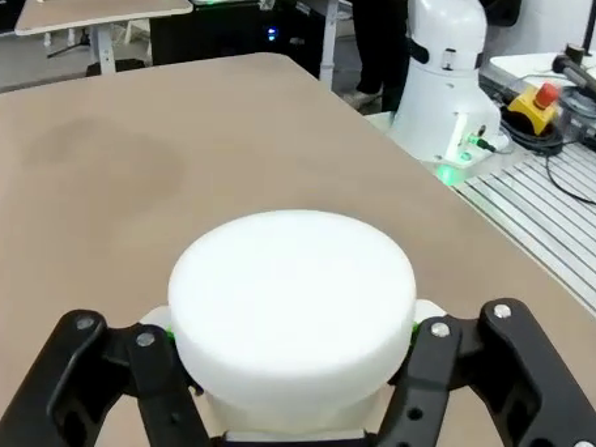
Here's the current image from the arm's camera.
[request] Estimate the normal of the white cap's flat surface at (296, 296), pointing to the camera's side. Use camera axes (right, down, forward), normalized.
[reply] (-0.05, -0.79, -0.61)
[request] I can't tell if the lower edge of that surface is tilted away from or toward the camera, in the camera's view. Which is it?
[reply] Toward the camera.
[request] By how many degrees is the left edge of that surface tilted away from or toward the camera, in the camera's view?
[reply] 4 degrees away from the camera.
